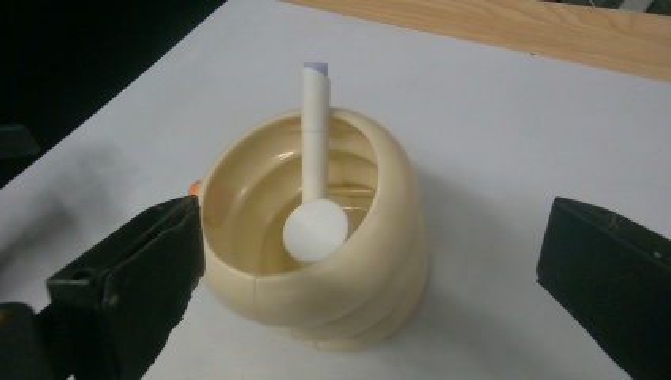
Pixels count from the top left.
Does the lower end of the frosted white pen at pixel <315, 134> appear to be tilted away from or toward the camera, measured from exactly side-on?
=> Away.
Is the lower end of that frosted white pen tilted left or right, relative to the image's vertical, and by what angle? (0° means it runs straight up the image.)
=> Left by 1°.
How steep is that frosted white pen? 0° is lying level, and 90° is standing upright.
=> 47°.
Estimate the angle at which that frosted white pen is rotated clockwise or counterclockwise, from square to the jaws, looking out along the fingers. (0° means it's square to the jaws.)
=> Clockwise by 1°.
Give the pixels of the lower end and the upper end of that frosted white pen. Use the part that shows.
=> <314, 201> and <316, 62>
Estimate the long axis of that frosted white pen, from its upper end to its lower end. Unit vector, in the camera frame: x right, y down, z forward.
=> x=-0.03, y=0.95, z=0.30
